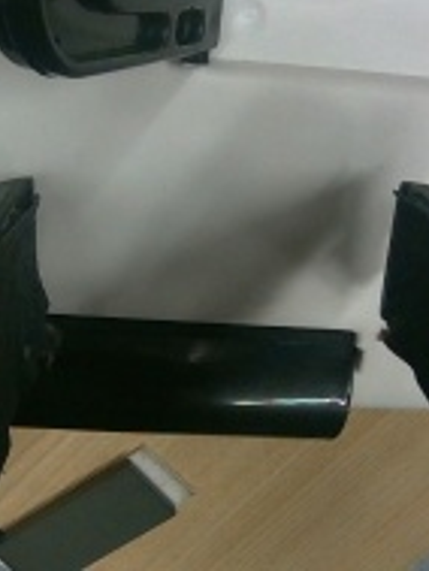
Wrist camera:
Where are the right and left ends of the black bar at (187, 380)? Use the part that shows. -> (359, 387) and (19, 373)
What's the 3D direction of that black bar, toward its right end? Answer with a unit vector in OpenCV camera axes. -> (0.99, 0.04, 0.13)
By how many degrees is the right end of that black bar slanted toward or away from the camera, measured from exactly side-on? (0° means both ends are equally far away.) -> Away by 6 deg.
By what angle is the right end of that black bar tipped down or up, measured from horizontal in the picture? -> Down by 2 deg.
